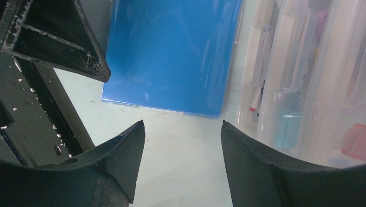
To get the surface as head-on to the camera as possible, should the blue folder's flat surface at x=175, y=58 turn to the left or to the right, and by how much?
turn it 7 deg left
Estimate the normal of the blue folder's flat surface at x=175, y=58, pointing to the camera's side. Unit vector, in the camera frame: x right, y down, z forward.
(0.15, 0.14, -0.98)
